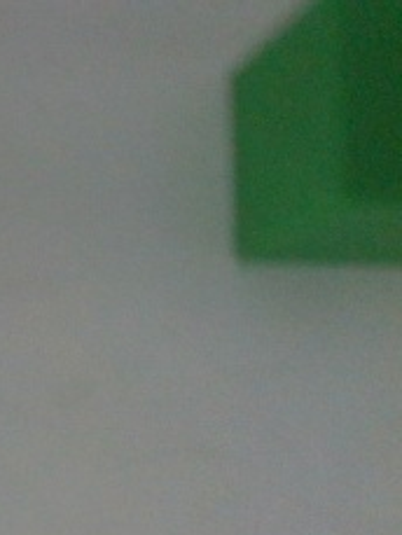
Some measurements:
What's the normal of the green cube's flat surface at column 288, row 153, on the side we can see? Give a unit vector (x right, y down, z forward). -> (-0.95, 0.01, -0.32)
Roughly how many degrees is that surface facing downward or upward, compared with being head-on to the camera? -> up by 1°
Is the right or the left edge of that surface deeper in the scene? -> left
